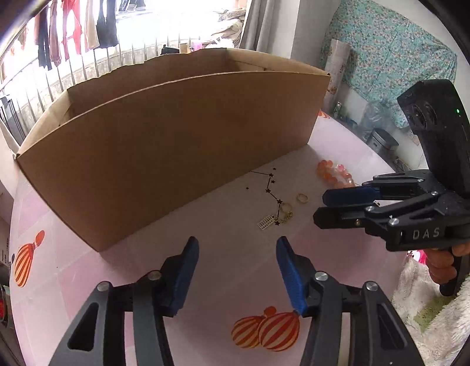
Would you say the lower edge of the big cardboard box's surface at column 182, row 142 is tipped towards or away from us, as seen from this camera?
away from us

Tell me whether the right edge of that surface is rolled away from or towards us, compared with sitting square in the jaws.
away from us

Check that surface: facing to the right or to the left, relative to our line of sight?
to the right

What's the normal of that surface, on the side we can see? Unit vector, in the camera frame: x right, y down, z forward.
x=0.60, y=0.64, z=-0.48

